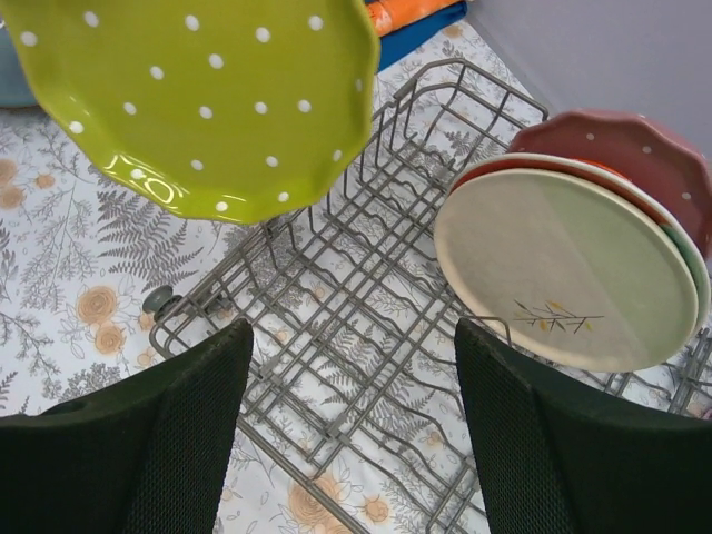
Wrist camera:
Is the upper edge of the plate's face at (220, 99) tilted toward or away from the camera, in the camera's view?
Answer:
Toward
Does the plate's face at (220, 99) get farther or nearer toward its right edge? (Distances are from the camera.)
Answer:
Nearer
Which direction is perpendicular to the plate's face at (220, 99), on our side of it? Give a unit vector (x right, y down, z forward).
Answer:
[-0.15, 0.65, -0.75]
